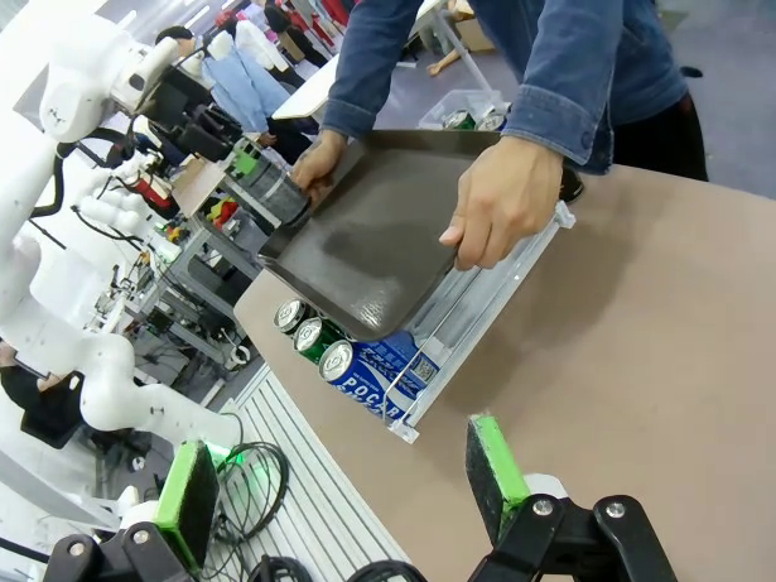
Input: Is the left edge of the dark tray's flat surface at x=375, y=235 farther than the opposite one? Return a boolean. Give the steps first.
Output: Normal (right, down, forward): [-0.58, -0.53, -0.61]
Result: true
